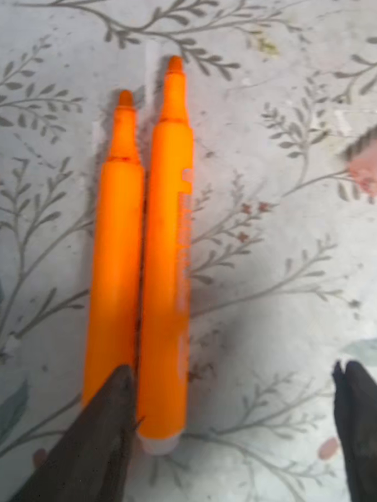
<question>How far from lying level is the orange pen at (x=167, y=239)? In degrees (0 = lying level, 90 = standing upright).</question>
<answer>2°</answer>
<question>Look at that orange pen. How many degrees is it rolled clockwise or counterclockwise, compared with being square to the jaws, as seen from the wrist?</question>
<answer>1° CW</answer>
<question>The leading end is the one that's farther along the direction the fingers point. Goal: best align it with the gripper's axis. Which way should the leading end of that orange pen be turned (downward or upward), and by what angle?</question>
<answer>turn it 52° down</answer>
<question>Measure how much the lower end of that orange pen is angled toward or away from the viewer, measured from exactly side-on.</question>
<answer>1° toward</answer>
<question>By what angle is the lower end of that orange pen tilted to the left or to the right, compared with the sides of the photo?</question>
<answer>2° left</answer>
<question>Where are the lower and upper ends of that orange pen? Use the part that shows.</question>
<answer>(x=158, y=454) and (x=175, y=56)</answer>
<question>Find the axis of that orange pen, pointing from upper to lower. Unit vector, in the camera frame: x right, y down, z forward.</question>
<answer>x=-0.02, y=1.00, z=0.01</answer>
